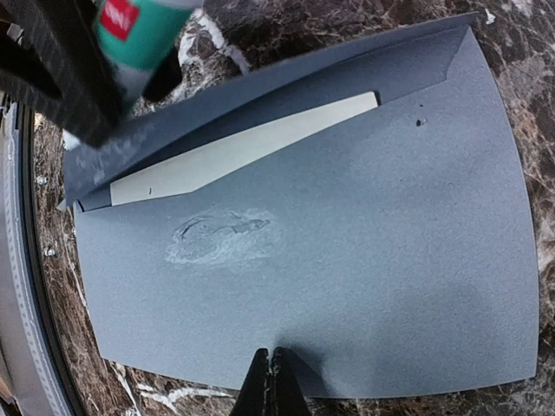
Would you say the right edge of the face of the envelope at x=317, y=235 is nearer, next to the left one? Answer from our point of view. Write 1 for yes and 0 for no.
1
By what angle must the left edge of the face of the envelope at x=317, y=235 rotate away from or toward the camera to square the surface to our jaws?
Turn it toward the camera by 27°
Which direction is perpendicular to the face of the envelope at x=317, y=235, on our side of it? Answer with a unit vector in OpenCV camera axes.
x=-0.44, y=0.01, z=-0.90
